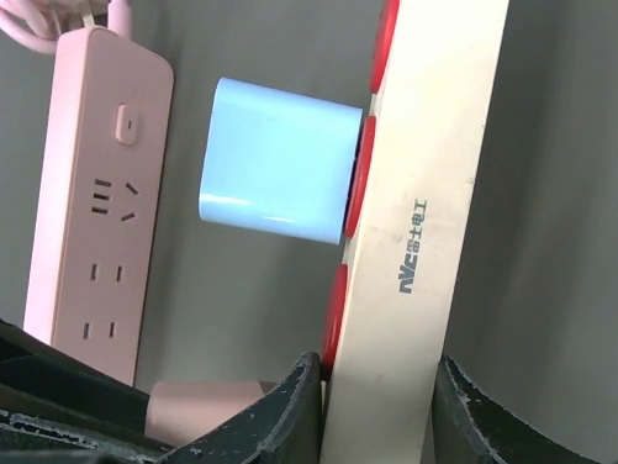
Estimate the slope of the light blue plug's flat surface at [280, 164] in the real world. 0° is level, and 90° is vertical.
30°
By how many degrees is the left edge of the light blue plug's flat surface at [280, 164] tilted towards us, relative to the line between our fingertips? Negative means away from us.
5
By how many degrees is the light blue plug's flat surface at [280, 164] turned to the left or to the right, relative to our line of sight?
to the left by 8°
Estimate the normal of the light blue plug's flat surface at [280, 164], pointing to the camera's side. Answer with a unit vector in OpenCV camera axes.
x=-0.08, y=0.03, z=-1.00
